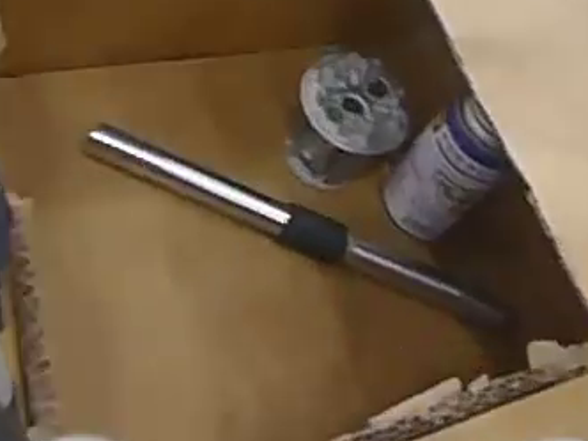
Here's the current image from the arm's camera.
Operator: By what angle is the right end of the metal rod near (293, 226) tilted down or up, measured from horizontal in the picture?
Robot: 24 degrees down
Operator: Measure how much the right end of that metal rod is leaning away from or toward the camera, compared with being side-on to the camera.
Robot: 10 degrees away
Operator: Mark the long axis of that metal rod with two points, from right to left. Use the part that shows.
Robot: (510, 321) and (88, 134)
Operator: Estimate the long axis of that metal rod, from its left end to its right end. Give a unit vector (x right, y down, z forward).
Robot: x=0.91, y=0.39, z=0.16
